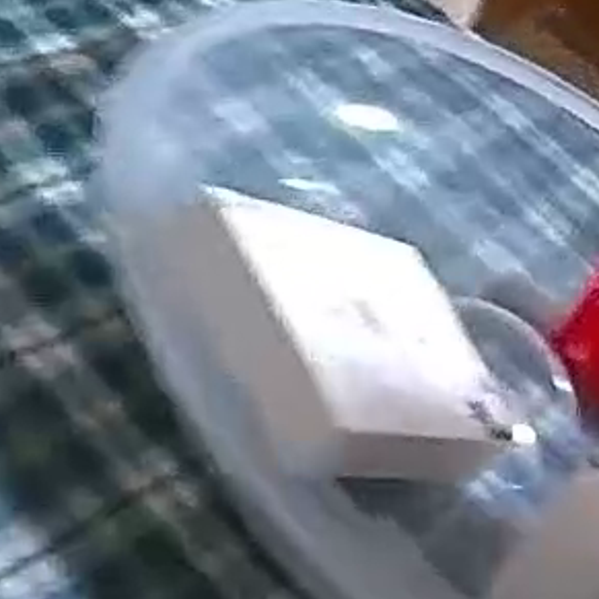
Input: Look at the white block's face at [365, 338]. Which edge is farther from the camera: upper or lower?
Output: The upper edge.
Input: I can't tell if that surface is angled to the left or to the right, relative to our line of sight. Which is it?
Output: To the right.
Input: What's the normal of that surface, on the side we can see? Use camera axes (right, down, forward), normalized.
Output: x=0.72, y=-0.59, z=-0.37
